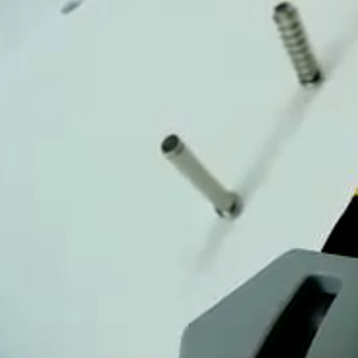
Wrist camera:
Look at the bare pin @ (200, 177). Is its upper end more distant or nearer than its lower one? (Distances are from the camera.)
nearer
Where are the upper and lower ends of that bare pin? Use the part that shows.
(165, 138) and (237, 214)
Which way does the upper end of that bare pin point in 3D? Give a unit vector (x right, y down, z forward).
[-0.51, -0.50, -0.70]
